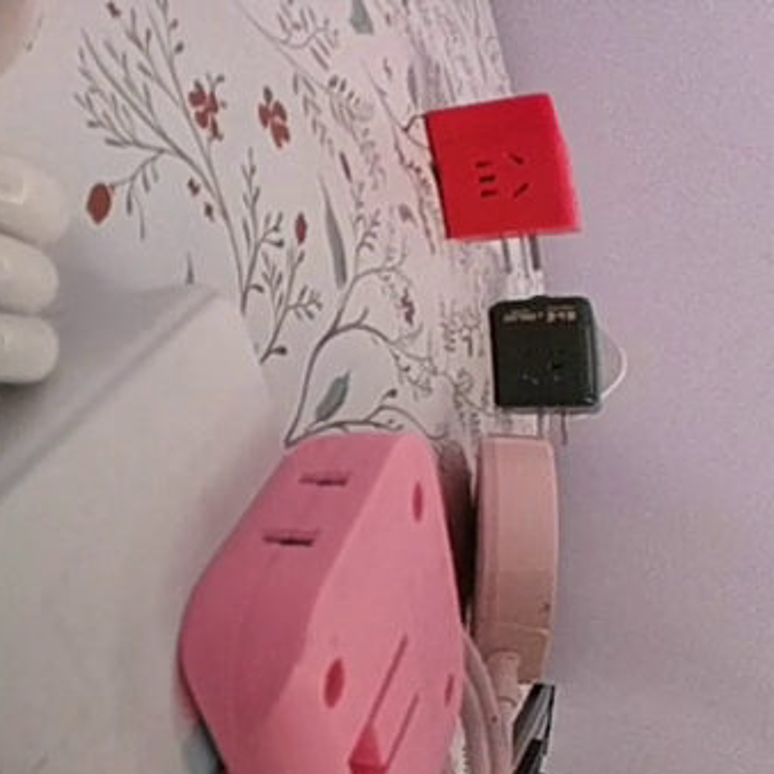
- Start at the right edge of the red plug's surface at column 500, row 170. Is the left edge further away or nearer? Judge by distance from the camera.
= further away
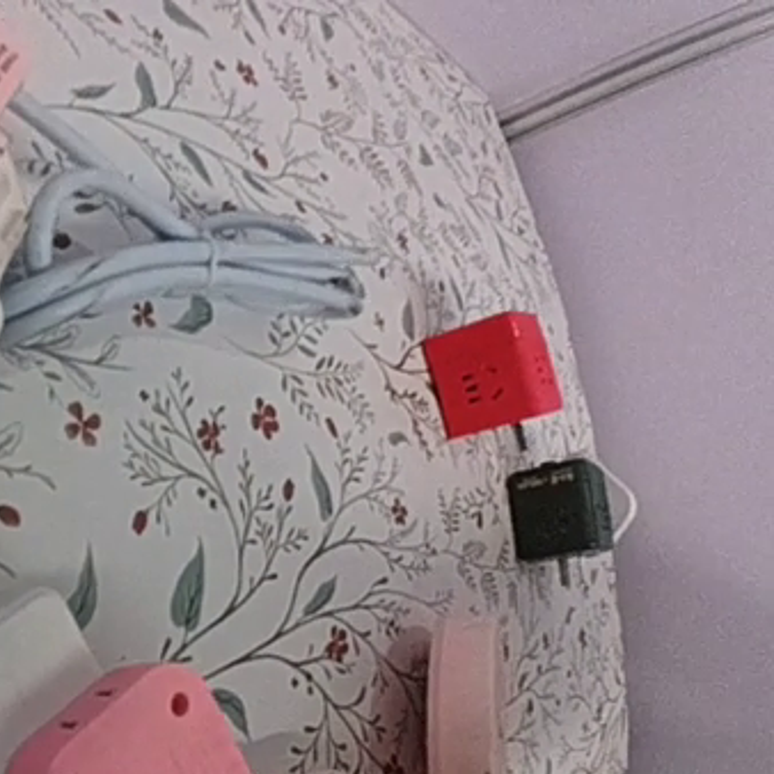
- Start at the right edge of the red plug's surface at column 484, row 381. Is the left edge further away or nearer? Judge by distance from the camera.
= further away
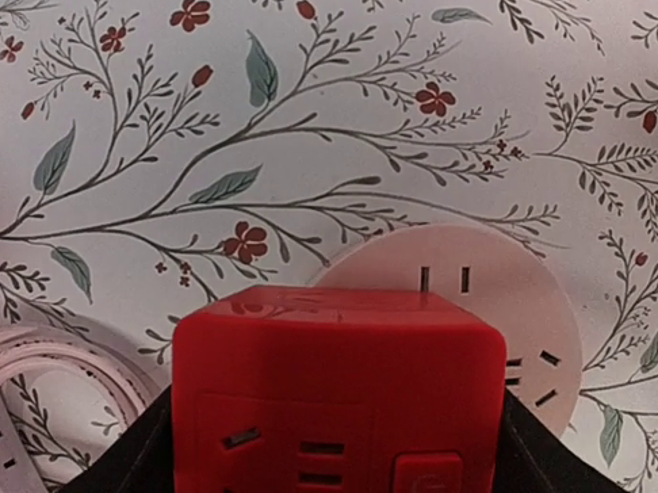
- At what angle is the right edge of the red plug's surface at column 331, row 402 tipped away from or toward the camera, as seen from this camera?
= 1° toward the camera
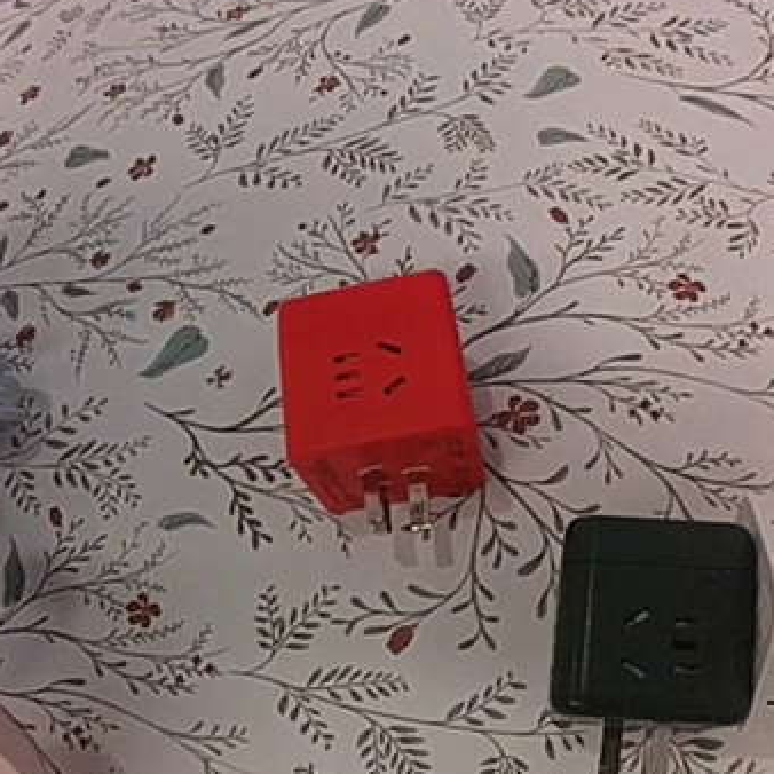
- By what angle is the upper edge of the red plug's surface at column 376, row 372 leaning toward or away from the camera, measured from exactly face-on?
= 28° away from the camera
